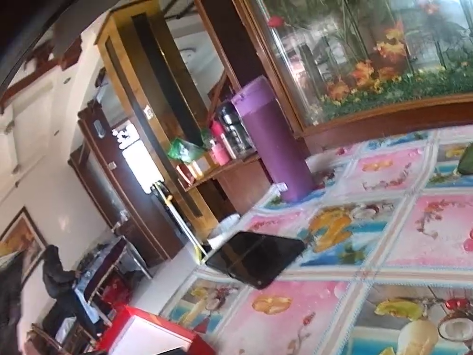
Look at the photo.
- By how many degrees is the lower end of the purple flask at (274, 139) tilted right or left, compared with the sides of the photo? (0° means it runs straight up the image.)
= right by 27 deg
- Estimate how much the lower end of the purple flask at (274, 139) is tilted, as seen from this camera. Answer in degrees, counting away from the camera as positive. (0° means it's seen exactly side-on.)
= 5
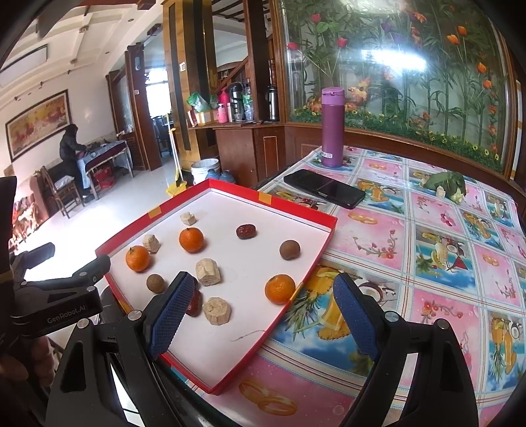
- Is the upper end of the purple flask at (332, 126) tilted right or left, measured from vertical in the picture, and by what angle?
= right by 2 deg
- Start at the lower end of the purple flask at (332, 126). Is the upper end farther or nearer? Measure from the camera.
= nearer
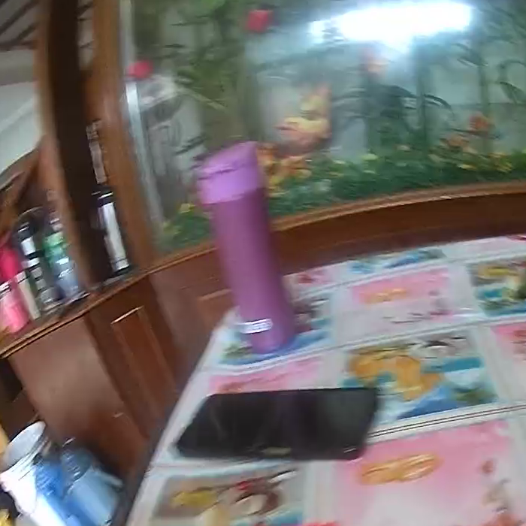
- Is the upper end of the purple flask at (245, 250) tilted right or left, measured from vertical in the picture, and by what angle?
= left by 15 deg
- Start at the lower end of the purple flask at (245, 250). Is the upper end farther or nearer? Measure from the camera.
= nearer
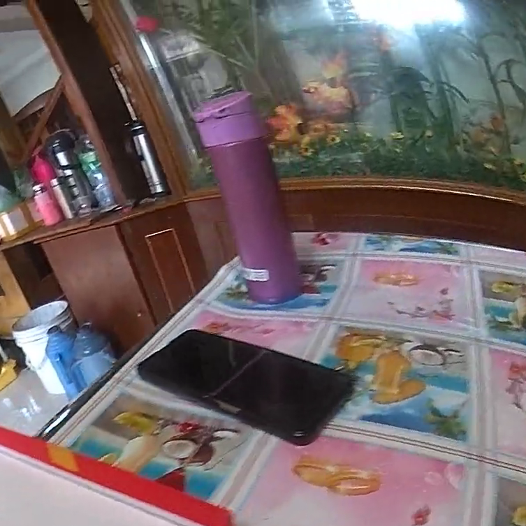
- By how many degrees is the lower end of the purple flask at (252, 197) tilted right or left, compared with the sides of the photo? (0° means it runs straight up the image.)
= right by 15 deg
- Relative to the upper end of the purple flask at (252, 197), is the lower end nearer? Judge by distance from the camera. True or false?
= false
